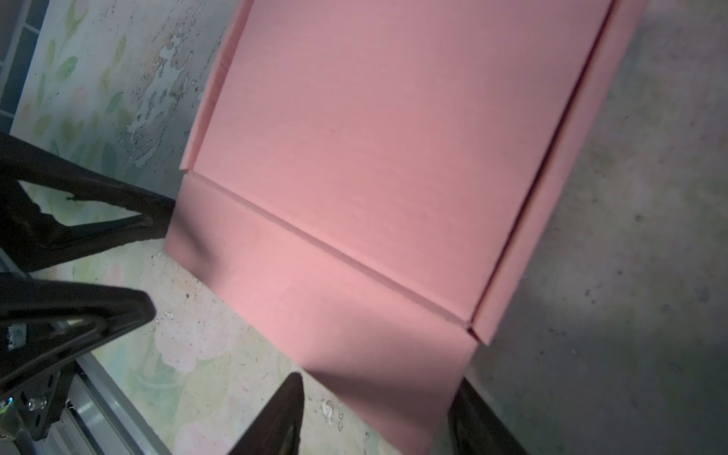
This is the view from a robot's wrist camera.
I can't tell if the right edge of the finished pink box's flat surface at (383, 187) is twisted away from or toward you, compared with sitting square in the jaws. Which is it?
Toward.
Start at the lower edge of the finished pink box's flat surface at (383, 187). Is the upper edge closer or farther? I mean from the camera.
Farther.
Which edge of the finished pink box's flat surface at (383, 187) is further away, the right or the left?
Left.
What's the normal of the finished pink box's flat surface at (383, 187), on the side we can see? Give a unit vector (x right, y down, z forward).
[-0.41, -0.14, -0.90]
